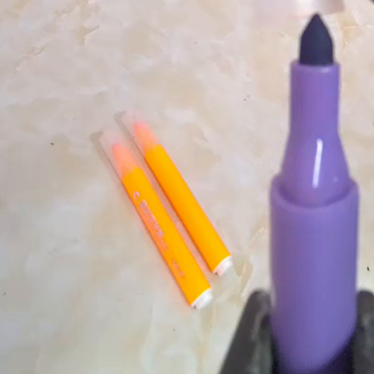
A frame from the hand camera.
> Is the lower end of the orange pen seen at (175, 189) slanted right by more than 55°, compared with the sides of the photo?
no
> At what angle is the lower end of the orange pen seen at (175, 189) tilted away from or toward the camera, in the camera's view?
22° toward the camera
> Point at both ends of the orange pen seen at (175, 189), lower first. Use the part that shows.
(225, 271) and (126, 108)
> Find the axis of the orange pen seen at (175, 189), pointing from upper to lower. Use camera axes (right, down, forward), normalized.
(0.53, 0.77, -0.35)
